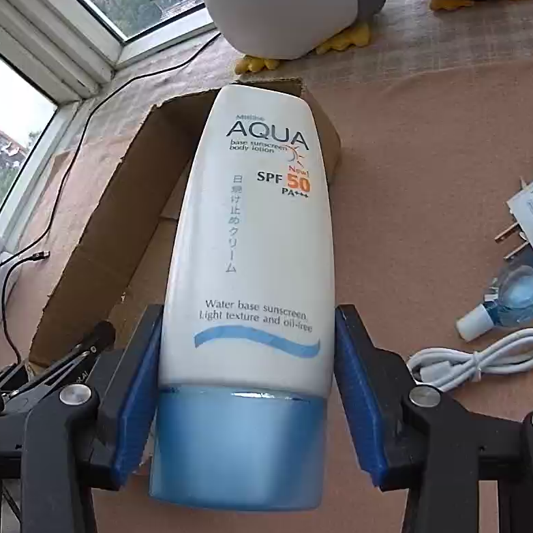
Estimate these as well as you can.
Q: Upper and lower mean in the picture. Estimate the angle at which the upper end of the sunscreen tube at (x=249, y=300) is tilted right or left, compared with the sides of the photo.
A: Right by 5 degrees
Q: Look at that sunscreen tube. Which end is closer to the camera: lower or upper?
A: Lower
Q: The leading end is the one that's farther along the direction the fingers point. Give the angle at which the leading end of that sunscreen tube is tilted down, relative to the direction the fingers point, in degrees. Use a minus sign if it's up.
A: -43
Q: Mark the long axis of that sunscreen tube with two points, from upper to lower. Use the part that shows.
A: (x=266, y=85) and (x=230, y=512)
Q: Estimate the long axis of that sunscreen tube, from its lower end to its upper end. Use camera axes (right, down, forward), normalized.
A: x=0.06, y=-0.91, z=0.41
